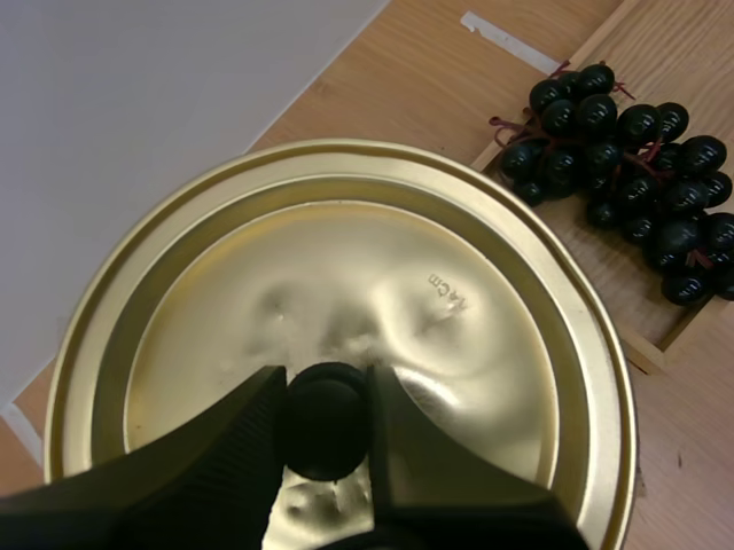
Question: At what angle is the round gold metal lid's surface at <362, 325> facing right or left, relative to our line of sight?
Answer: 5° left.

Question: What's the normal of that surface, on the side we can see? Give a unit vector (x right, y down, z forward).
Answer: [-0.08, -0.10, -0.99]

